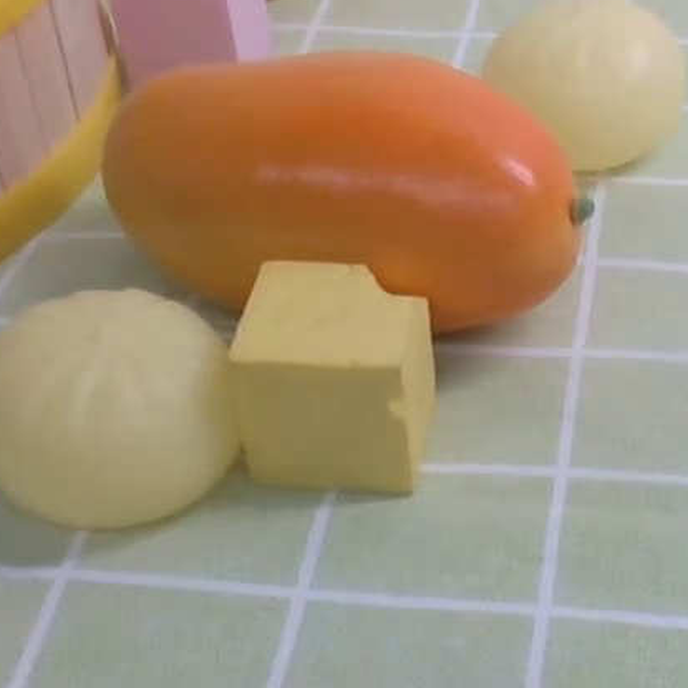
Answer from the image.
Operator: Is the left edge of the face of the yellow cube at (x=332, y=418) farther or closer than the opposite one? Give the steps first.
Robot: Normal (right, down, forward): [-0.19, 0.61, -0.77]
Result: Farther
